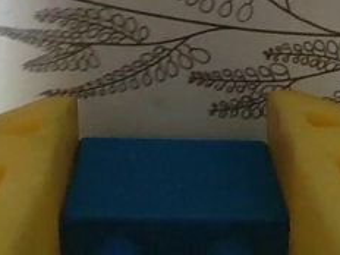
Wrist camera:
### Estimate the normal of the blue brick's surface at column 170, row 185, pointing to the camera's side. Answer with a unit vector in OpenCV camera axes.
x=0.02, y=-0.84, z=-0.54

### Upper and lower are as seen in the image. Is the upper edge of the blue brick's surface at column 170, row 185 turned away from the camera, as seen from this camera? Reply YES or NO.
YES

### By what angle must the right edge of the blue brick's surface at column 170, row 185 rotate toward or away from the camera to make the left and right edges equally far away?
Turn it toward the camera by 2 degrees.

